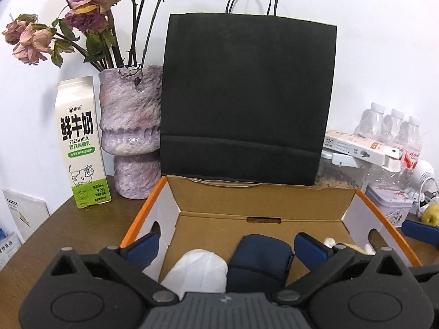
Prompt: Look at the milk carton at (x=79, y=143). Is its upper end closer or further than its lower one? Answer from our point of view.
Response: Closer.

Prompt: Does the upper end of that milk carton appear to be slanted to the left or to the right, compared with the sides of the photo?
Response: Left.

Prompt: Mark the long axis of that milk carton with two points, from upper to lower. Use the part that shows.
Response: (x=74, y=78) and (x=93, y=206)

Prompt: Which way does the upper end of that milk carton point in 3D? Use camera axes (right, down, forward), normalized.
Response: [0.02, -0.94, -0.35]

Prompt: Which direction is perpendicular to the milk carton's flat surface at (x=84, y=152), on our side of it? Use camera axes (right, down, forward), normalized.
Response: [0.52, 0.33, -0.79]

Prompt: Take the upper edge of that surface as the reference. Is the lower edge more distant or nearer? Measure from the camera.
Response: More distant.

